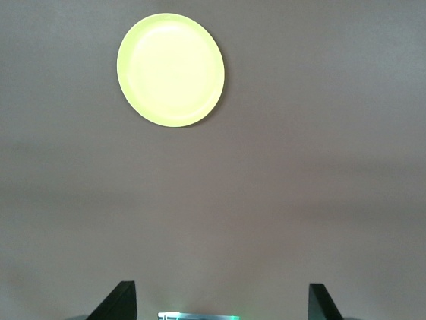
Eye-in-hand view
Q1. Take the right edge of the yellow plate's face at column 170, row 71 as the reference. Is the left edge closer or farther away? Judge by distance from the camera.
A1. farther away

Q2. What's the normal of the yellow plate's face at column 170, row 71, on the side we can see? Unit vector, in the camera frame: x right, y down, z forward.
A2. x=-0.10, y=0.25, z=-0.96

